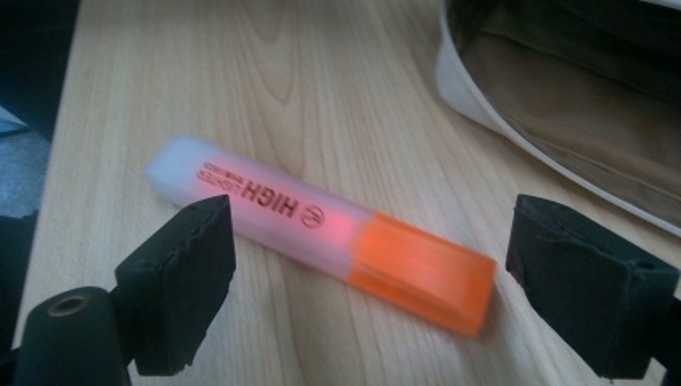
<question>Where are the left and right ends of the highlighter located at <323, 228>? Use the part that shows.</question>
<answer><158, 148> and <488, 308></answer>
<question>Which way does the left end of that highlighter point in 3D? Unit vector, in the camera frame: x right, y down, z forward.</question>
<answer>x=-0.89, y=-0.40, z=0.23</answer>
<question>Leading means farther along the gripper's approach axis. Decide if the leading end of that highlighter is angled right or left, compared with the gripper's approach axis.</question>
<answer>Left</answer>
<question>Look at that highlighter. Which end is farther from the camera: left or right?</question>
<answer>Left</answer>
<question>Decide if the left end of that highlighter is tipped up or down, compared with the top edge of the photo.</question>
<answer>Up</answer>
